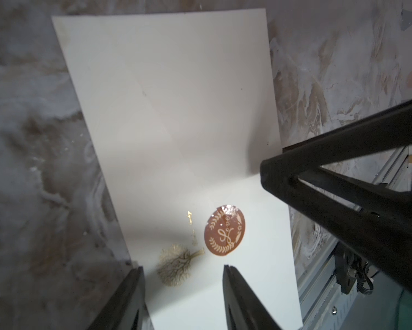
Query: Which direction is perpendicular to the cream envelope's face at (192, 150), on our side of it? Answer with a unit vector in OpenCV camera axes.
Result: (0.61, 0.05, -0.79)
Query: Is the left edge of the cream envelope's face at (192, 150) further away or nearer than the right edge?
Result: Nearer.
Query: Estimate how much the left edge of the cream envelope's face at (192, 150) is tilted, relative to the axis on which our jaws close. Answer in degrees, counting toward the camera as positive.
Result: 31
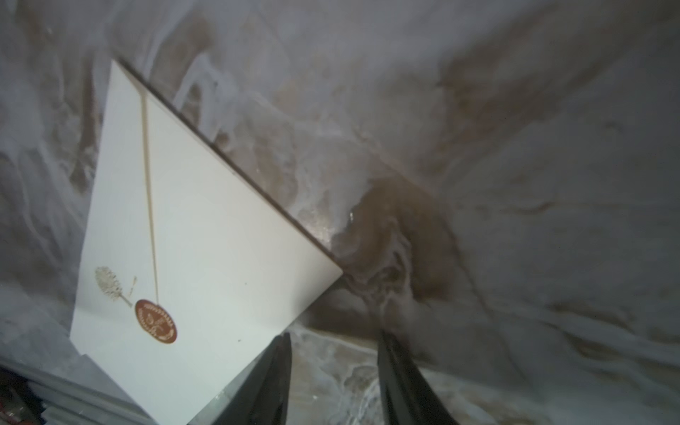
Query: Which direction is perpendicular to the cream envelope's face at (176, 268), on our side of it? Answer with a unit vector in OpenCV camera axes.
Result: (-0.28, 0.36, -0.89)
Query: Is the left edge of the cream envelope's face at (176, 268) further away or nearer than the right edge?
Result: Further away.
